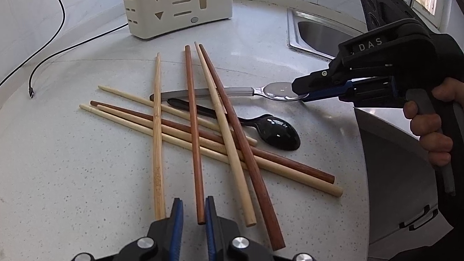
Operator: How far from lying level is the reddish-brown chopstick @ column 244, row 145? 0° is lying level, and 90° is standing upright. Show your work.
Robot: Ends: upper column 199, row 44; lower column 279, row 249
Axis, lower to upper (right, down, forward): (-0.27, -0.72, 0.64)
Up: (0.08, -0.68, -0.73)
Result: 0°
